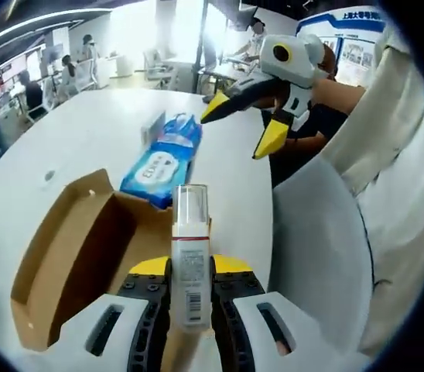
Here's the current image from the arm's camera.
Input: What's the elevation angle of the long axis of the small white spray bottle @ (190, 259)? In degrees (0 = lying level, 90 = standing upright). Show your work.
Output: Ends: upper (190, 184); lower (191, 332)
Axis, lower to upper (right, down, forward): [-0.06, -0.93, 0.35]
Up: [0.17, -0.64, -0.75]
Result: 19°
